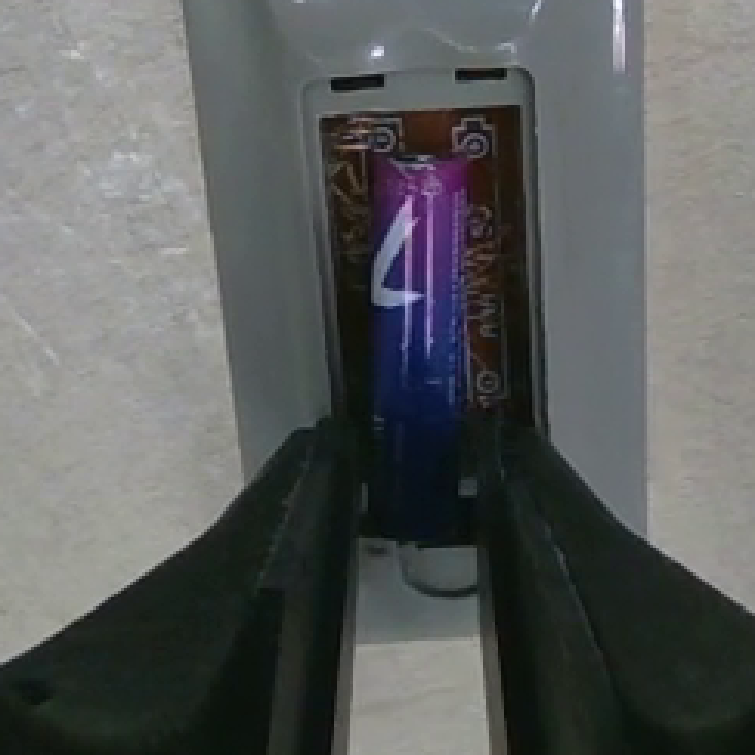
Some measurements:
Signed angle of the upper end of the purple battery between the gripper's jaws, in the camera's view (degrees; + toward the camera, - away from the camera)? 19
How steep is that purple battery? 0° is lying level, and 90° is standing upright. 10 deg
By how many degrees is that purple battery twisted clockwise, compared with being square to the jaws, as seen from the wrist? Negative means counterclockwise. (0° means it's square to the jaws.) 3
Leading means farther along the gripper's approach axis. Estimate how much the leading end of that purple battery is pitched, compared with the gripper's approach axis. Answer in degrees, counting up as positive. 55
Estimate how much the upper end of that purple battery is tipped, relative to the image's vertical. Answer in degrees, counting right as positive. 2
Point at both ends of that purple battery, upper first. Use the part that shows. [427, 157] and [411, 542]
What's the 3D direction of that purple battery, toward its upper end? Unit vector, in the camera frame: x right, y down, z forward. (0.03, -0.94, -0.34)
